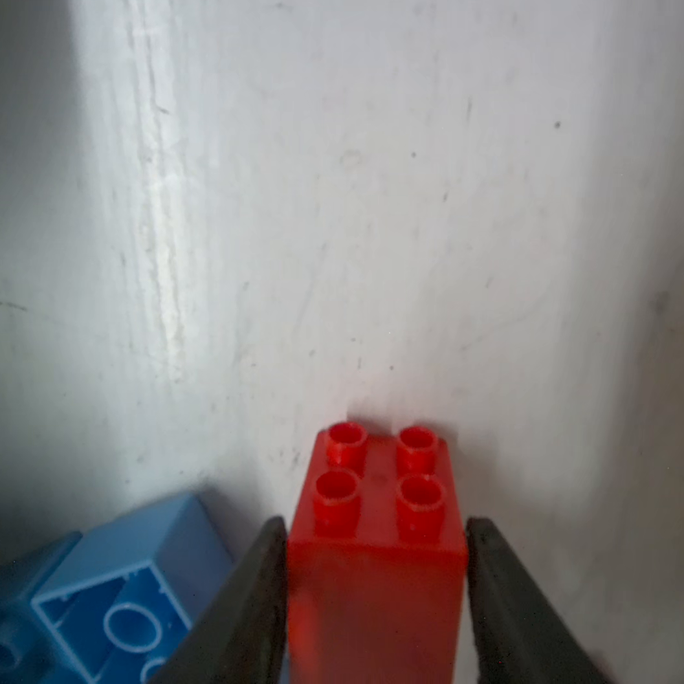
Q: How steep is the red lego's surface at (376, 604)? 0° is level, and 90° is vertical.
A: 2 deg
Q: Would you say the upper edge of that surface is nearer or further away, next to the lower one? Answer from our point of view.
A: nearer
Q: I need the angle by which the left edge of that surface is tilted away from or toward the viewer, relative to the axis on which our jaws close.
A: 3 deg away from the viewer
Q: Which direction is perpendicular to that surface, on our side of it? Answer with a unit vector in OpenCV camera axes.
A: (-0.10, 0.35, -0.93)
